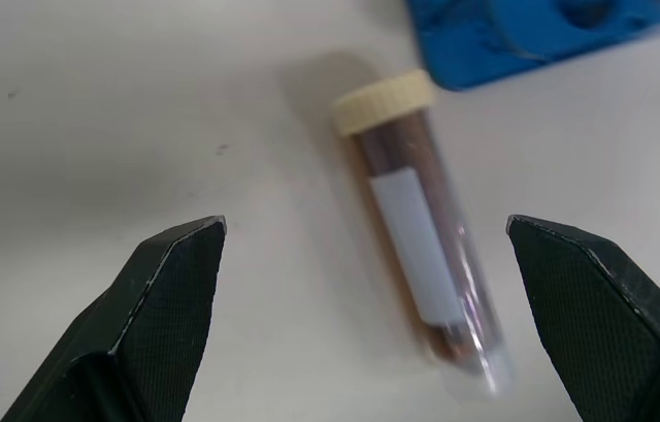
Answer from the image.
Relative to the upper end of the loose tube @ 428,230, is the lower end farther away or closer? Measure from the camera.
Farther away.
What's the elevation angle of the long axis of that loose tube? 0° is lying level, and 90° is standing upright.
1°.
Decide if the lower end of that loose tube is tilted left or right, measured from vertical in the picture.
Right.
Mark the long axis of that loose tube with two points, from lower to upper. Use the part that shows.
484,394 and 376,83
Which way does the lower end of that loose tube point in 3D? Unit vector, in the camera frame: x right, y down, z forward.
(0.35, 0.92, 0.18)
